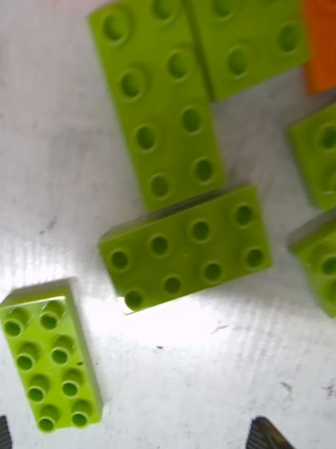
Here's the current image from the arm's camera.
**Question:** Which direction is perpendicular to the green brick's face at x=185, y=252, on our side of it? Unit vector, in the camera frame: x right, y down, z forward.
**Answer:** [0.12, 0.20, -0.97]

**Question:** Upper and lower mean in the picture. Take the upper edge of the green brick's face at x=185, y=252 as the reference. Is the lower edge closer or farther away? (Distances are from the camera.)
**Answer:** Farther away

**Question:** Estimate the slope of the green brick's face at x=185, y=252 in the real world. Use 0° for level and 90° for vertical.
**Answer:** 0 degrees

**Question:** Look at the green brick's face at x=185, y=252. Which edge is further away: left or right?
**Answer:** Right

